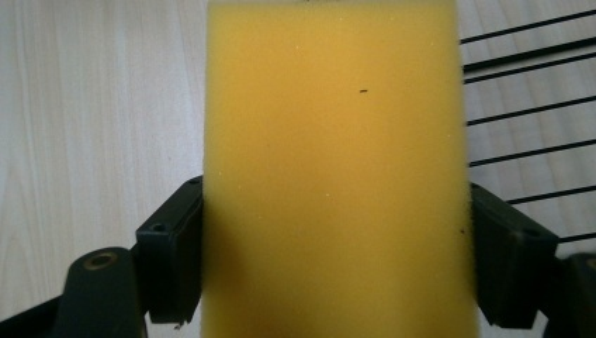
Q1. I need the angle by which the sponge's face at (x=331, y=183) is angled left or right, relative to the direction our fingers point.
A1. 0°

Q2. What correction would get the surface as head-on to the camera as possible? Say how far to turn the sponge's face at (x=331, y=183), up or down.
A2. 0°

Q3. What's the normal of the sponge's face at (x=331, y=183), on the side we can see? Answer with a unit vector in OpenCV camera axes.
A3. (0.00, -0.04, -1.00)

